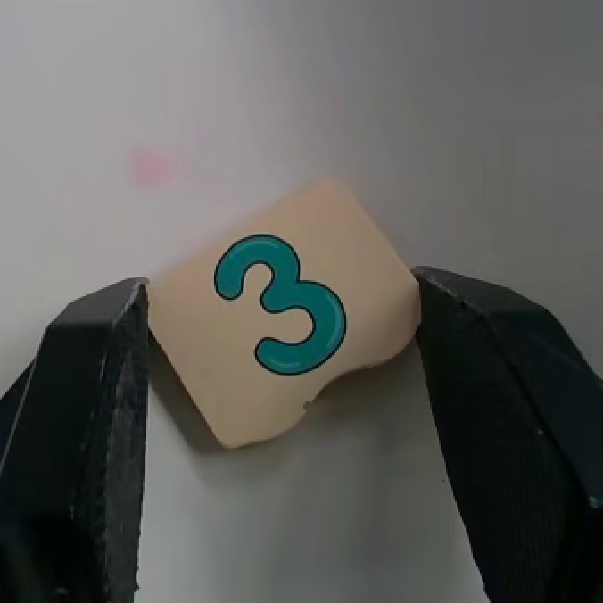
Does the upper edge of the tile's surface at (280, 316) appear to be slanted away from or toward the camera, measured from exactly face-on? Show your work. Normal (right, down, forward): (0.08, -0.36, -0.93)
Result: Away from the camera.
